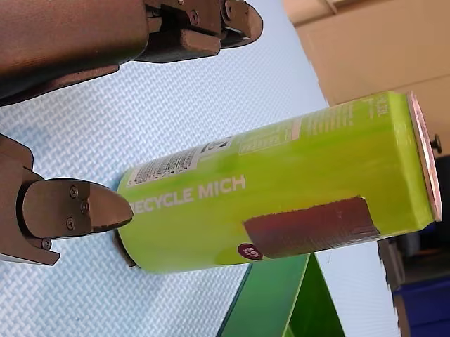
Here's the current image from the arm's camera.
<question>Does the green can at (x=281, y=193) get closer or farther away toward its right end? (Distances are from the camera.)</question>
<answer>closer</answer>
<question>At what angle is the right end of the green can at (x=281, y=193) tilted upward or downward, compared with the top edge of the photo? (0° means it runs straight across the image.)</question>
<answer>up by 13°</answer>
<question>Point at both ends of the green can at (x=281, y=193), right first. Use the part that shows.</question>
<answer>(x=433, y=155) and (x=118, y=230)</answer>
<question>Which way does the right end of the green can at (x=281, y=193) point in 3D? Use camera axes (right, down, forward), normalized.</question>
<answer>(0.85, -0.24, -0.46)</answer>
